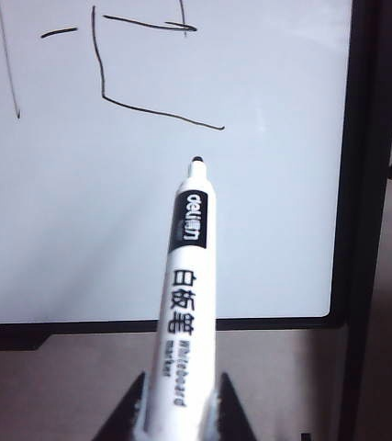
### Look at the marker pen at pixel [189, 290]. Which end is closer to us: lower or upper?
the lower end

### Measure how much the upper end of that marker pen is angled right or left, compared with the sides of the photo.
right by 4°

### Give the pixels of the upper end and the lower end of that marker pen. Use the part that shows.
[199, 157] and [177, 440]

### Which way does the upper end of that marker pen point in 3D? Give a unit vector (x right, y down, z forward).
[0.05, -0.66, 0.75]

